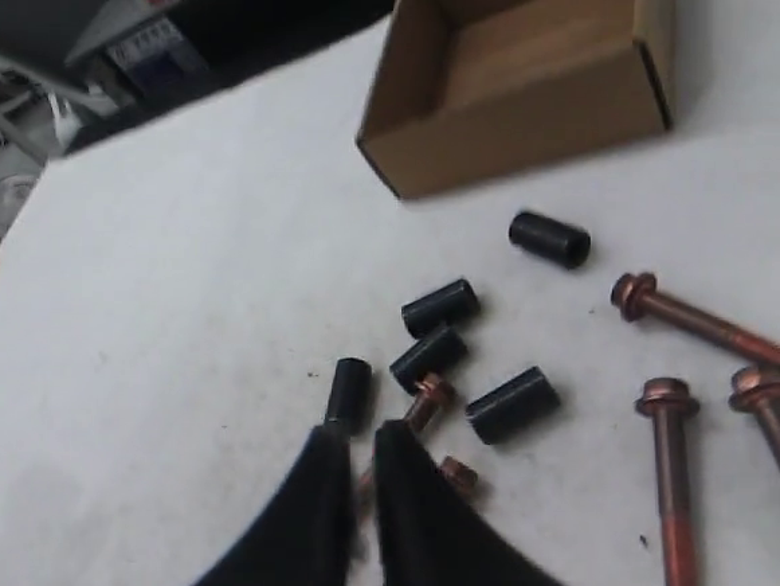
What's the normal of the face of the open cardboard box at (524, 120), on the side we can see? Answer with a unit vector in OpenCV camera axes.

[-0.24, 0.78, -0.57]

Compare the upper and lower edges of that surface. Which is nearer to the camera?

the upper edge

